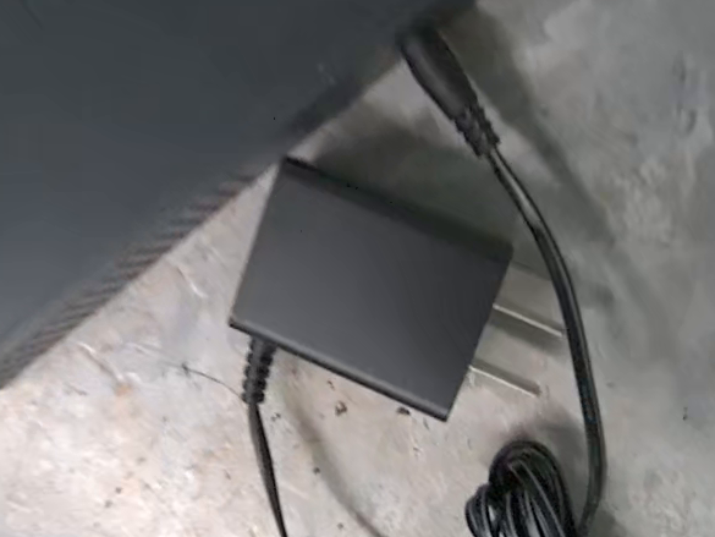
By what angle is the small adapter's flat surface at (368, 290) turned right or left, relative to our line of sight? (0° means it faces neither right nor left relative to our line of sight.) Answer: 8 deg left.
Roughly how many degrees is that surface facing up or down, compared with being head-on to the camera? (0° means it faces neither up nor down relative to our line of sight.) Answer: 7 deg down.
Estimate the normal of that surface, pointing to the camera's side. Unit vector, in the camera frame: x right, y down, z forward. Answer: [-0.15, 0.09, -0.98]
